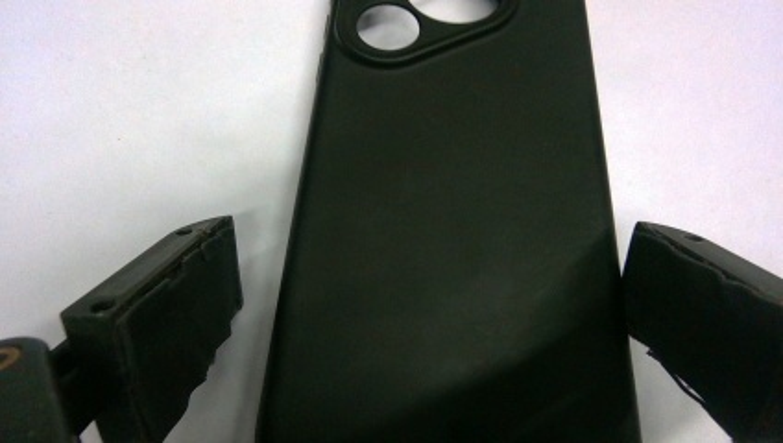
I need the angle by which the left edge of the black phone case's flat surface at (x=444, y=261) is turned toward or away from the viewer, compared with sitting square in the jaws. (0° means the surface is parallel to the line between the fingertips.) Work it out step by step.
Normal (right, down, forward): [0.01, -0.29, -0.96]
Line between the fingertips: [1.00, 0.00, 0.00]
Result: 0°
